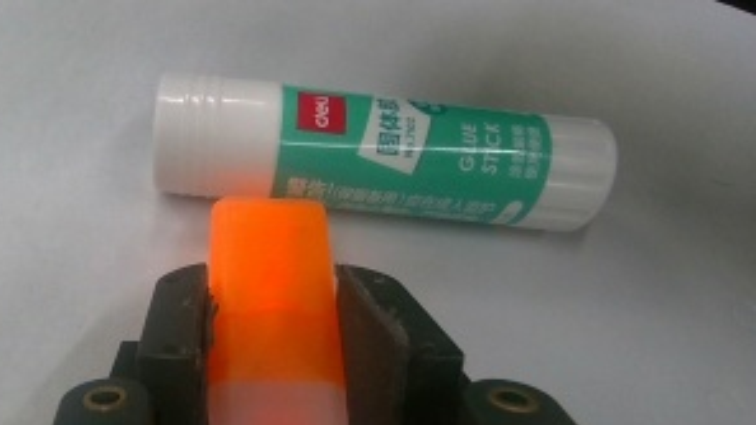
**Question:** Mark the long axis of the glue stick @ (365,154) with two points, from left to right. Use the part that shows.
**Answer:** (155,126) and (609,189)

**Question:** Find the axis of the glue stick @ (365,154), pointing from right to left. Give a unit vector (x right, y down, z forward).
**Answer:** x=-0.94, y=-0.15, z=-0.30

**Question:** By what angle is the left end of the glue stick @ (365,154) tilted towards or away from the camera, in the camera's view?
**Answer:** 17° towards

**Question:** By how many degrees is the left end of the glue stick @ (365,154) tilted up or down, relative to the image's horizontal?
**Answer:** 8° up

